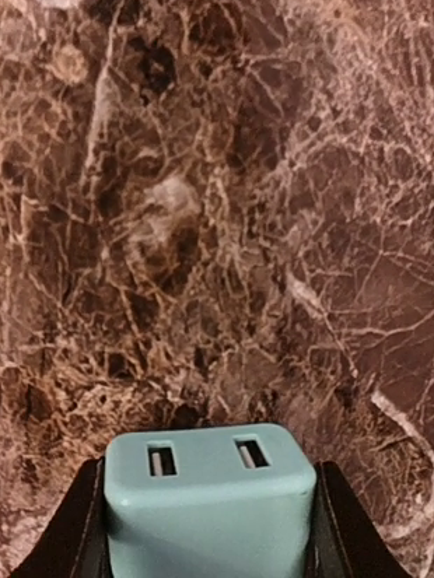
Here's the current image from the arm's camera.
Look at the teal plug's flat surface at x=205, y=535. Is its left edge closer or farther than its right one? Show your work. Normal (right, down, forward): x=0.14, y=0.12, z=-0.98
Result: Closer.
